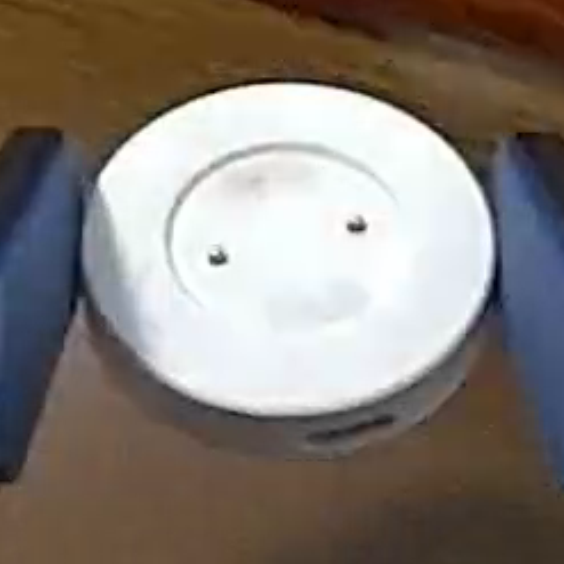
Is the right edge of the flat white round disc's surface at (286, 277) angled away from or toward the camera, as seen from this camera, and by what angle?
0°

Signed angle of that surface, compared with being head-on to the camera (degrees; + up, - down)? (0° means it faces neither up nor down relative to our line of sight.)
33

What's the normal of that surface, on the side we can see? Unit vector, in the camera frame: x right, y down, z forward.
(-0.01, -0.54, -0.84)

